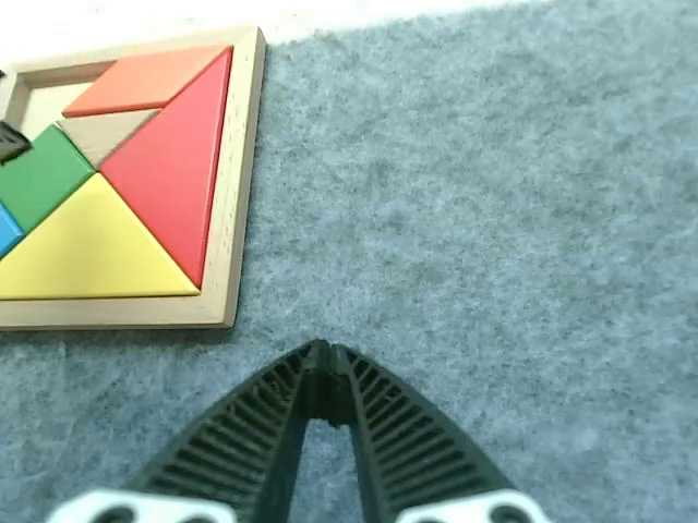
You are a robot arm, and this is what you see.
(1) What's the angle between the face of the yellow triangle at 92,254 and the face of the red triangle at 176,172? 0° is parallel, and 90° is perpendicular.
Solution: 0°
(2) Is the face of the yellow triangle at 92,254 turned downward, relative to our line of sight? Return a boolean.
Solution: false
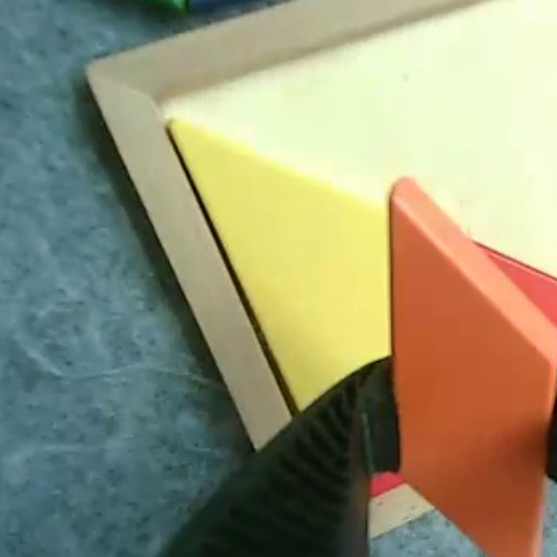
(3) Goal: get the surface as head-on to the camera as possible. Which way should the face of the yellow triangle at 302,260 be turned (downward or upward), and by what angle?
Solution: turn it 7° up
